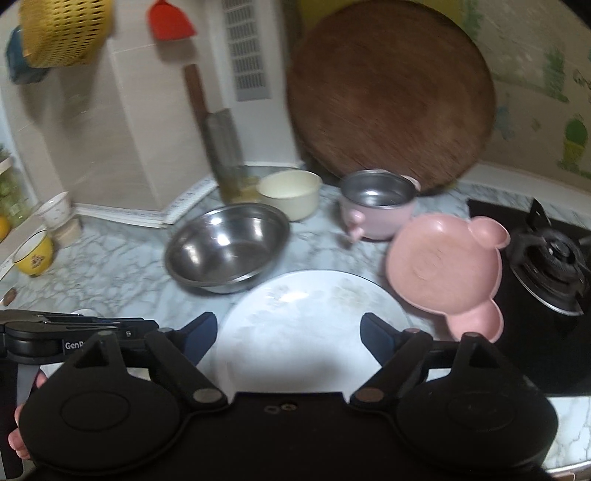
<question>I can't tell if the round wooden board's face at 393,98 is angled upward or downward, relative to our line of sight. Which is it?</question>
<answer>downward</answer>
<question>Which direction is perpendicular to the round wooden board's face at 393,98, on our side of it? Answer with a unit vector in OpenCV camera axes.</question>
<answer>(-0.32, 0.65, -0.69)</answer>
